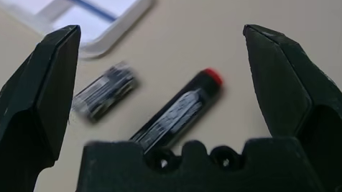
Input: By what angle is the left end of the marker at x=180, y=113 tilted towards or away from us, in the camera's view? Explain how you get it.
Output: Ends: left x=139, y=151; right x=219, y=75
Axis, right to left (right, down, forward): x=-0.70, y=0.61, z=-0.38
Result: 22° towards us
